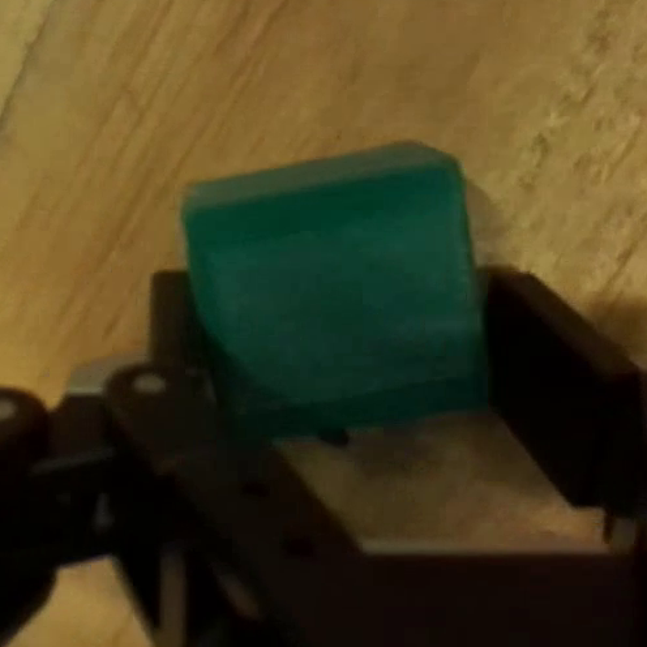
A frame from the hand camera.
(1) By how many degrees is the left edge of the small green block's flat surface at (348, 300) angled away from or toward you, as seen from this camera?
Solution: Toward me by 8°
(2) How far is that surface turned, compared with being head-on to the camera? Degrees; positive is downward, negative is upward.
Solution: 7
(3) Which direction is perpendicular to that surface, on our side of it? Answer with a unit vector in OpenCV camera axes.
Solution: [0.11, 0.15, -0.98]
